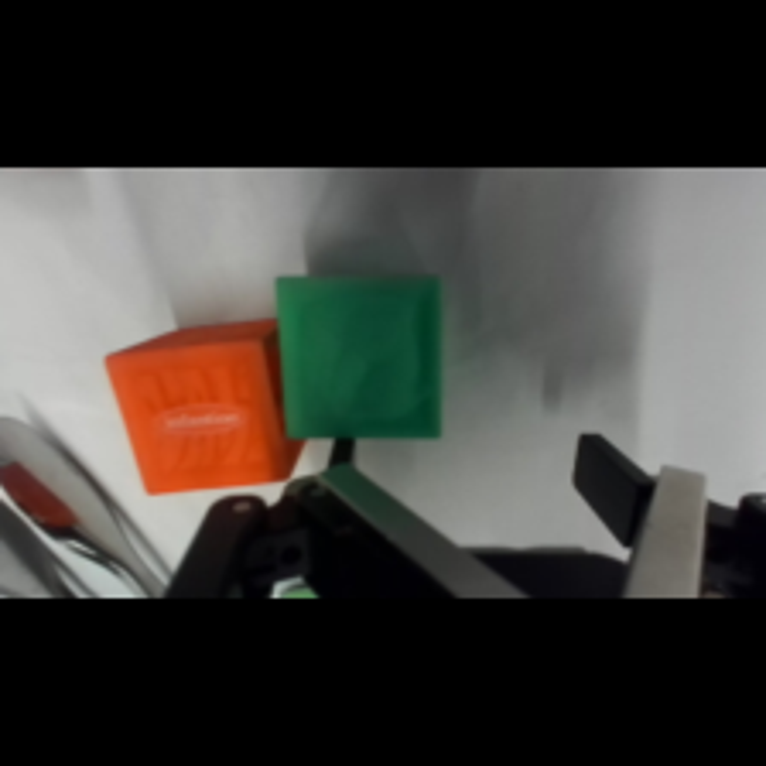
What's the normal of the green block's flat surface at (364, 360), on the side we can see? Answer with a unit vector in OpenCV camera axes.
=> x=-0.05, y=0.22, z=-0.97
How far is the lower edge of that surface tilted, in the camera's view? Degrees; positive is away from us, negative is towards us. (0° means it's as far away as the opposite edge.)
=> 10
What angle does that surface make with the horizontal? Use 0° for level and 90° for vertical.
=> 3 degrees
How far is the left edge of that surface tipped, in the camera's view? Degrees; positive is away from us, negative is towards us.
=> 6
